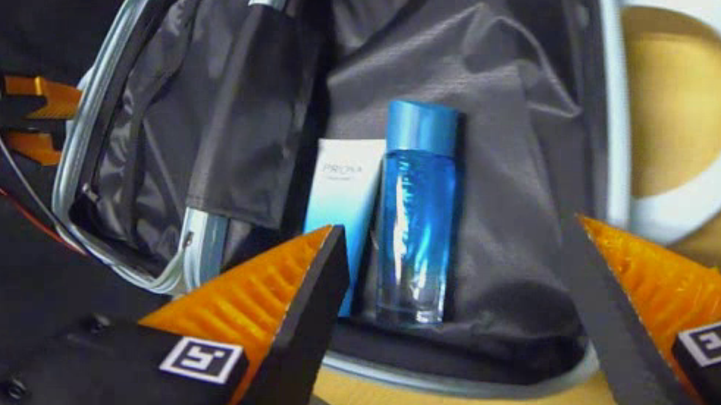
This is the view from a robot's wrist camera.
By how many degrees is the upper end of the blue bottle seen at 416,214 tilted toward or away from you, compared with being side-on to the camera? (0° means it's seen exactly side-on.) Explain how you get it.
Ends: upper 427,102; lower 406,325
Axis, lower to upper (right, down, forward): [0.11, -0.99, 0.00]
Result: toward me by 1°
